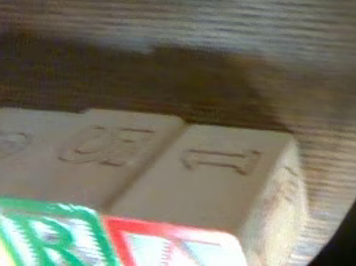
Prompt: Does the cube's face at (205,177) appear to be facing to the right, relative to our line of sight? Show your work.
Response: Normal (right, down, forward): x=-0.19, y=-0.78, z=-0.59
Result: No.

